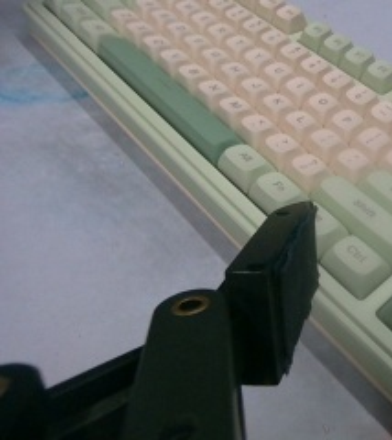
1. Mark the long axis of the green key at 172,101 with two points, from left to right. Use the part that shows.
103,40 and 230,153
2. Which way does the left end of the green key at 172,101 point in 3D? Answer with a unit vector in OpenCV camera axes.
[-0.50, -0.58, 0.64]
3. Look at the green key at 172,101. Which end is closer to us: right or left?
the right end
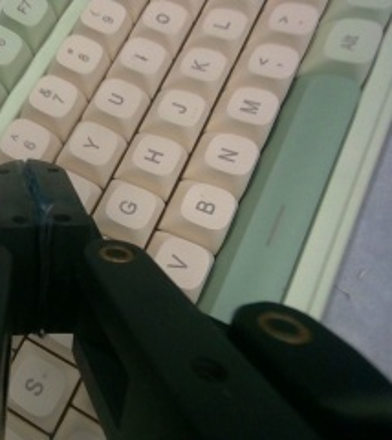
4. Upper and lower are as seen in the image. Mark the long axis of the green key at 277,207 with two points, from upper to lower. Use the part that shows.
335,75 and 228,322
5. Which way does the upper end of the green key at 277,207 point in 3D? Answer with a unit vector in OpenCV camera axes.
[0.36, -0.82, 0.44]
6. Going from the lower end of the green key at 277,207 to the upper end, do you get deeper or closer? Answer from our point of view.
deeper
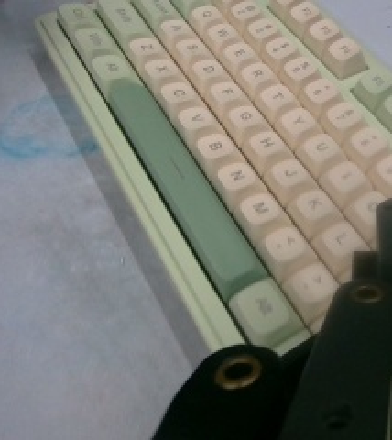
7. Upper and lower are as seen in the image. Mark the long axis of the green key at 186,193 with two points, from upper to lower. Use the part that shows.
119,82 and 245,288
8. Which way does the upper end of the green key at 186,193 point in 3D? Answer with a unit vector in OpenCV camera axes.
[-0.40, -0.72, 0.57]
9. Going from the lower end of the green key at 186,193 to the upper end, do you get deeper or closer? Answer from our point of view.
deeper
